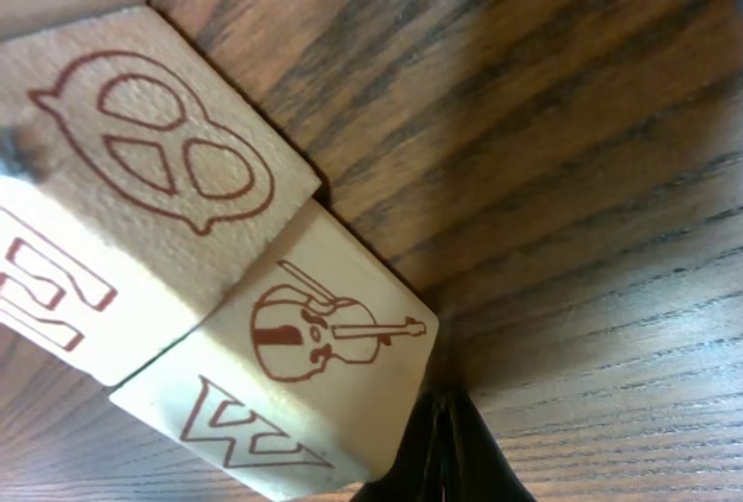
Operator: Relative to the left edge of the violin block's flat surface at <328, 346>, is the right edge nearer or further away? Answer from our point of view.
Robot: further away
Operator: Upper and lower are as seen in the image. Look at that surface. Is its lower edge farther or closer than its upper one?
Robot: closer
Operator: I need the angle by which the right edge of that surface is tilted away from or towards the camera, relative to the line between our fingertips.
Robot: 46 degrees away
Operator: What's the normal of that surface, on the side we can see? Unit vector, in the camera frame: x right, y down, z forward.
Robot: (0.62, -0.37, -0.69)
